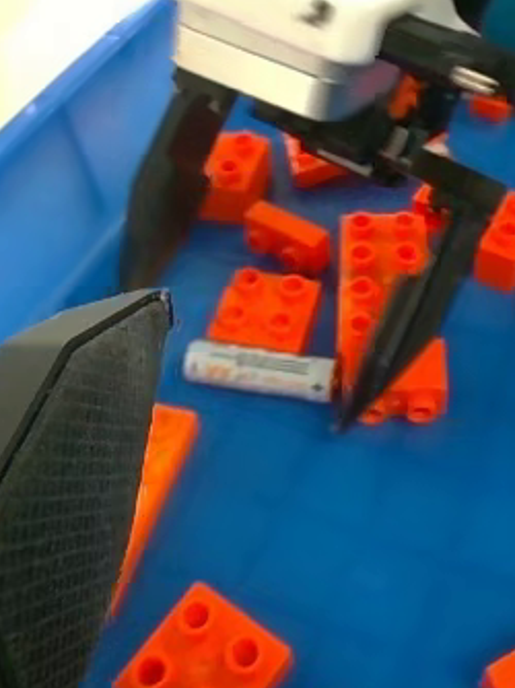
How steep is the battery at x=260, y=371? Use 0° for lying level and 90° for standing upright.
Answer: 1 degree
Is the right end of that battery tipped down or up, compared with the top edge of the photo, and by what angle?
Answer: 9 degrees down
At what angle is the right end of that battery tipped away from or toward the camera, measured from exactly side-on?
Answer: 18 degrees toward
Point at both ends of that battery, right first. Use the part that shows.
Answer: x=335, y=383 and x=184, y=358
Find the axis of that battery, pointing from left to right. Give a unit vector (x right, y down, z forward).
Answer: [0.94, 0.16, -0.31]
